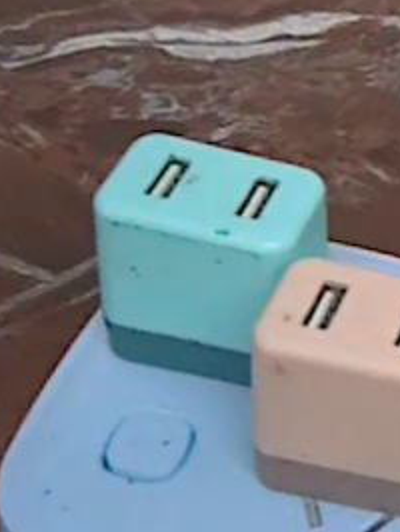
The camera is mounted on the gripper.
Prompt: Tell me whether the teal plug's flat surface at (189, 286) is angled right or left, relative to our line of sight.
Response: left

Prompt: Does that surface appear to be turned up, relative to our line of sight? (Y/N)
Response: N

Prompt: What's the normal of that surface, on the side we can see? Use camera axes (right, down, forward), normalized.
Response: (-0.44, 0.63, -0.64)

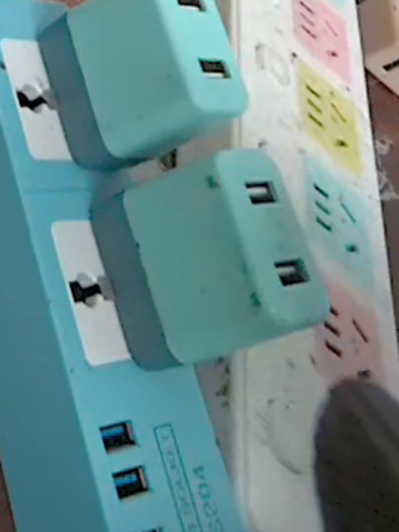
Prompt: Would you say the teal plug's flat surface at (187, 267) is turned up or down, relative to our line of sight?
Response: down

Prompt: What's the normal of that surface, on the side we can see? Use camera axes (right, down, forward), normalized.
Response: (-0.53, 0.17, -0.83)

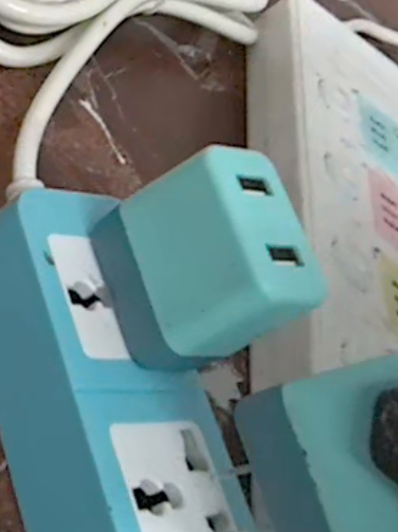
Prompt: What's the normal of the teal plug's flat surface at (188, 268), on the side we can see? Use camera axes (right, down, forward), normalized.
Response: (-0.59, 0.07, -0.80)

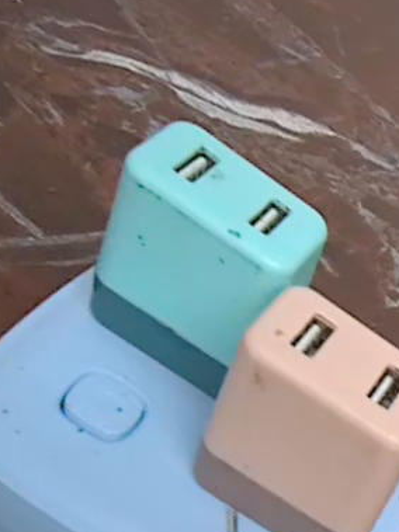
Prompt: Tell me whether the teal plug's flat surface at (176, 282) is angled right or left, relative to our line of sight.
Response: left

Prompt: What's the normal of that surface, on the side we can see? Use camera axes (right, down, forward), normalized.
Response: (-0.55, 0.40, -0.73)

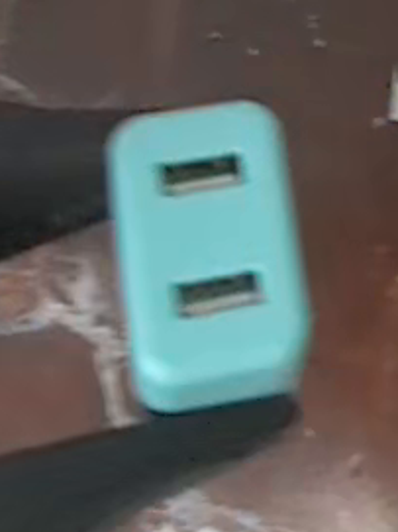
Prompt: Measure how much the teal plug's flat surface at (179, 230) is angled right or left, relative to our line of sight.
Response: 1 deg left

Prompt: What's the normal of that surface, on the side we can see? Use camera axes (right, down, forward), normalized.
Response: (-0.01, -0.26, -0.97)

